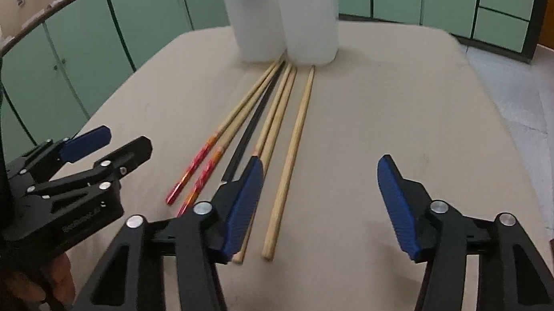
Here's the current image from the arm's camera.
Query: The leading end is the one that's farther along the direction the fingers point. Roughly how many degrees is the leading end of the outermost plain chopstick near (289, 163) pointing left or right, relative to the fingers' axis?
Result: 7° right
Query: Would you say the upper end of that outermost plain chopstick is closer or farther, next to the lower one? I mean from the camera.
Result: Farther
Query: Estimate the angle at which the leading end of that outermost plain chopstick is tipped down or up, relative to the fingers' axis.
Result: 22° up
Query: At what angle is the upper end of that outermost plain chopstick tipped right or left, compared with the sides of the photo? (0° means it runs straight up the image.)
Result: 14° right
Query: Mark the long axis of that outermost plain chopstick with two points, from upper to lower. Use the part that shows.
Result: (314, 66) and (266, 259)
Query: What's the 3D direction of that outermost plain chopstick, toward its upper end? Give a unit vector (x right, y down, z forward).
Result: [0.24, -0.77, 0.59]
